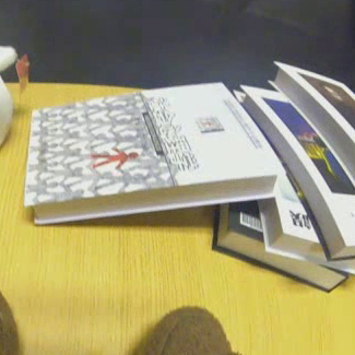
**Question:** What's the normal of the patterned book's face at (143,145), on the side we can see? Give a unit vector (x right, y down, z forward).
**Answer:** [-0.02, -0.69, -0.72]

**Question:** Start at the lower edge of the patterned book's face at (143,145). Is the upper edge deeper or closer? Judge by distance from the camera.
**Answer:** deeper

